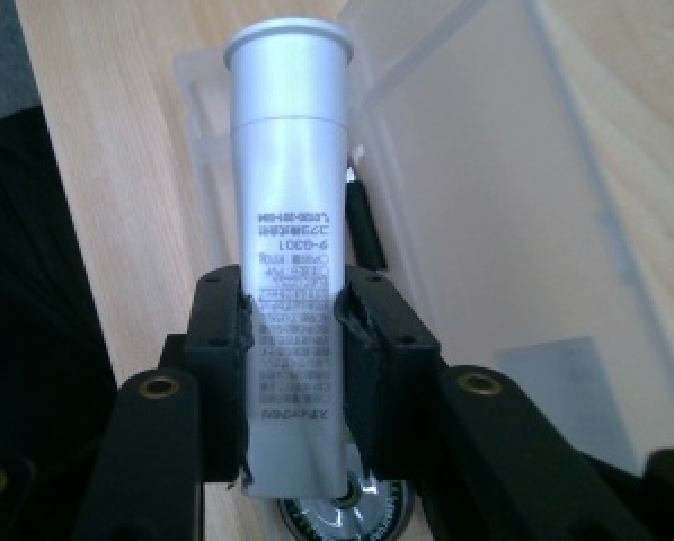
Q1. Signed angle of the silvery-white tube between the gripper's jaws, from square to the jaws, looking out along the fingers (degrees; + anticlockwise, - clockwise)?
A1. 2

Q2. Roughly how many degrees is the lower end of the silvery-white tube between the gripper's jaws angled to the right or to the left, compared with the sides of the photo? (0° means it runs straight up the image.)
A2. 2 degrees right

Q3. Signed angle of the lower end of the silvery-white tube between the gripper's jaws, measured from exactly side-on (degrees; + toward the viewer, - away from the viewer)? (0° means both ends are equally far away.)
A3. 3

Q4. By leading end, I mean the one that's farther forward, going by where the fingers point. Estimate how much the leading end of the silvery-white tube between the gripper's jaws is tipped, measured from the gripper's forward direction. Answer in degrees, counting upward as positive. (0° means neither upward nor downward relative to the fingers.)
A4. 71

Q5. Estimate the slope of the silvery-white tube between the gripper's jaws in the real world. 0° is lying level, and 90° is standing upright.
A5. 10 degrees

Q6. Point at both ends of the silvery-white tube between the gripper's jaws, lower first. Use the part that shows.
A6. (300, 497) and (283, 18)

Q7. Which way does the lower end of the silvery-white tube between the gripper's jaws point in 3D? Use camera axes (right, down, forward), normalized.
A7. [0.04, 1.00, -0.02]

